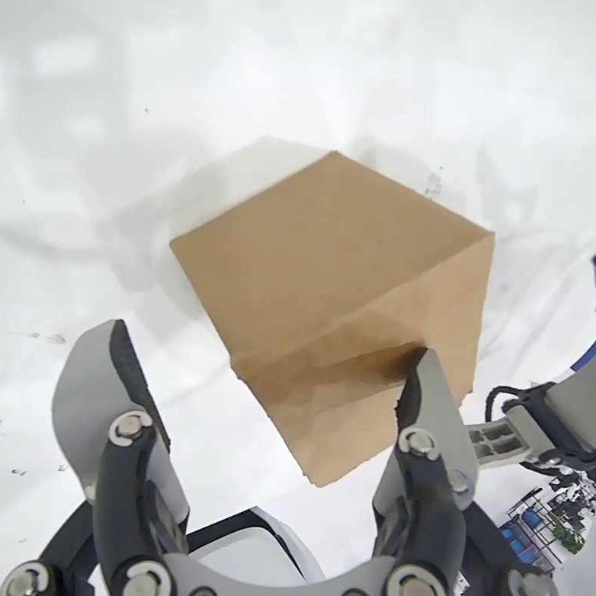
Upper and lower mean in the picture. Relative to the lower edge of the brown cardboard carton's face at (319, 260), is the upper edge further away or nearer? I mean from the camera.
further away
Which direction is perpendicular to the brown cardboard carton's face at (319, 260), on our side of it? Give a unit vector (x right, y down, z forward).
[-0.22, -0.66, -0.72]
